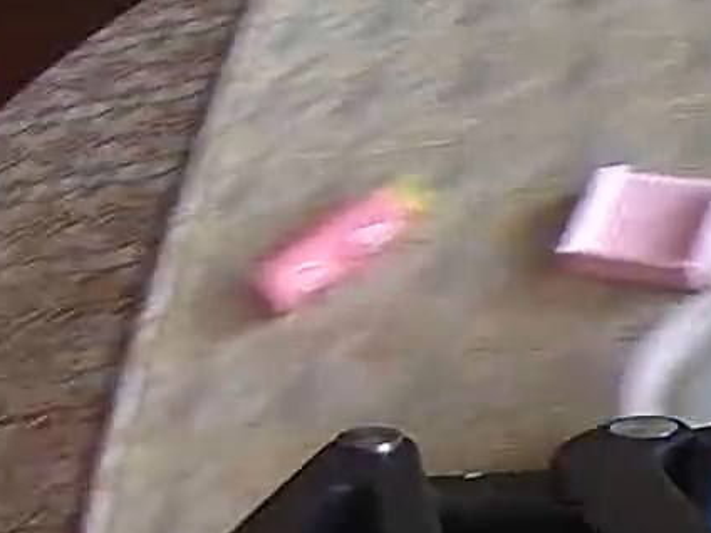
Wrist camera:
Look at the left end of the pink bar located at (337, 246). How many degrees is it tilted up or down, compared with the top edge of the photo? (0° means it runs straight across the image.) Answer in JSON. {"direction": "down", "degrees": 34}
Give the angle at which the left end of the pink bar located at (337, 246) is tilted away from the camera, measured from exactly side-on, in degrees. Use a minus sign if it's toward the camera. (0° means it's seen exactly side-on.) -5
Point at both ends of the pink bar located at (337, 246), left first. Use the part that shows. (258, 300) and (417, 192)
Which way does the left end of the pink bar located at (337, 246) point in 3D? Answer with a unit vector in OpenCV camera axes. (-0.84, 0.54, -0.10)
